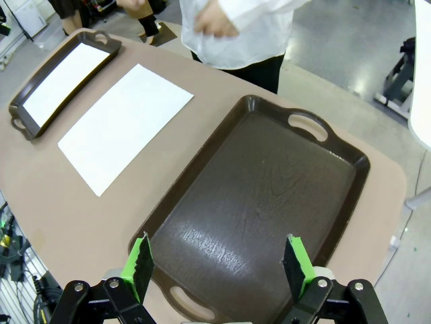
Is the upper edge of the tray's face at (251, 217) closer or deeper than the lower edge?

Deeper

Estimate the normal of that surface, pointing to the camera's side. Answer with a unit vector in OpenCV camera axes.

(-0.10, -0.41, -0.90)

